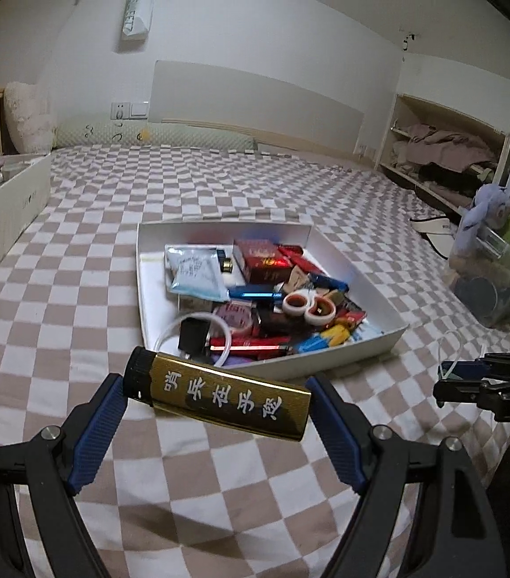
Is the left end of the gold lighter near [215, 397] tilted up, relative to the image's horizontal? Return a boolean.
true
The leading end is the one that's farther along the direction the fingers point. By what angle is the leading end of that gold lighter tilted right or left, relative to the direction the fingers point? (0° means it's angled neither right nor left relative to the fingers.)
left by 75 degrees
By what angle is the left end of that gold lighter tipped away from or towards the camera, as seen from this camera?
away from the camera by 7 degrees
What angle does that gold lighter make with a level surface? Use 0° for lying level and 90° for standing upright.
6 degrees
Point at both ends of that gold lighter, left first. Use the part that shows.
[125, 370] and [307, 417]
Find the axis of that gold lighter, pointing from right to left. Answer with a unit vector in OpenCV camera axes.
x=-0.98, y=-0.20, z=0.06
